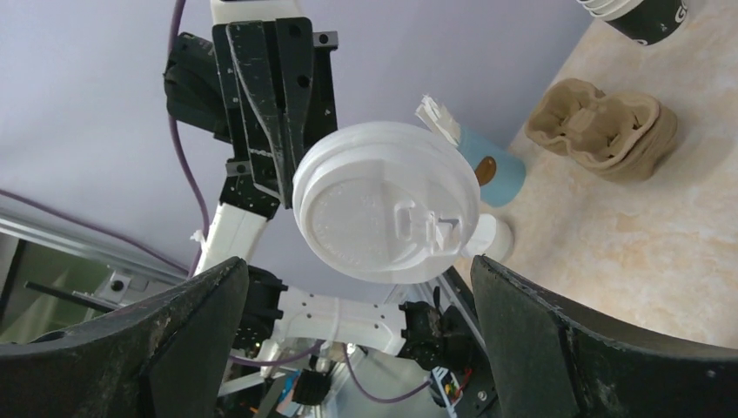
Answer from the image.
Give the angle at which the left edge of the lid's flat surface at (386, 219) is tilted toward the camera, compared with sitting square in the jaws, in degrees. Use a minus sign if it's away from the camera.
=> -6
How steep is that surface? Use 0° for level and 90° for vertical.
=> 80°
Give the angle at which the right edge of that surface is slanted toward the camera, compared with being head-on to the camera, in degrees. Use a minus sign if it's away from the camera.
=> 4
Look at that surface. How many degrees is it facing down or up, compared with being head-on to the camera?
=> 34° down
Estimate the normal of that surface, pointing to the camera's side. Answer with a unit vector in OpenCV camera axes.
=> x=-0.10, y=0.54, z=-0.83
